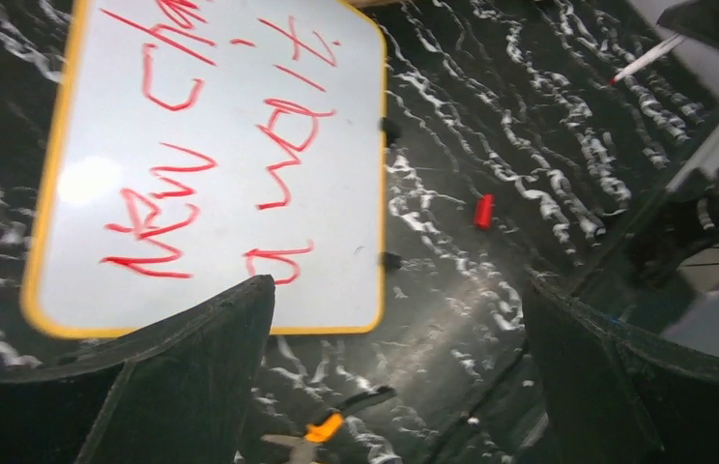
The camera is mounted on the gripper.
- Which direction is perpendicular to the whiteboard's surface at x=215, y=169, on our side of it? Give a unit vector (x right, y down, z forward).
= (0.67, -0.14, -0.73)
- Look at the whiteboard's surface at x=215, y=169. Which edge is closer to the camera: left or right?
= the left edge
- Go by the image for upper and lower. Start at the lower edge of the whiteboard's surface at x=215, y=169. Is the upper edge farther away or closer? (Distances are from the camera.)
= farther away
